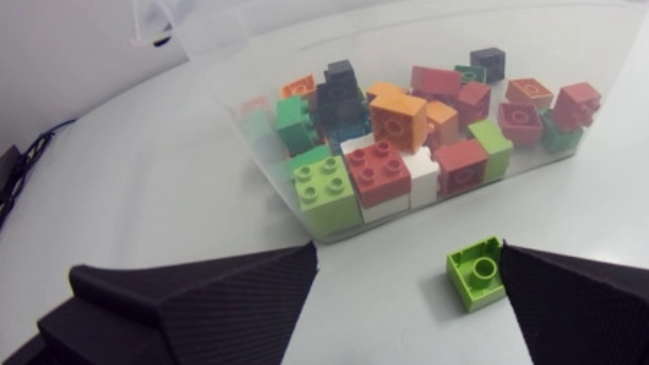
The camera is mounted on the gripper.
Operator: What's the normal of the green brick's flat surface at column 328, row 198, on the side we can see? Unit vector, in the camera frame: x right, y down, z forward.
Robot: [0.18, 0.74, -0.65]
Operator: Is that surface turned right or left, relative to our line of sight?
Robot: Right.
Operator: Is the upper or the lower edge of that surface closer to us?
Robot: Upper.
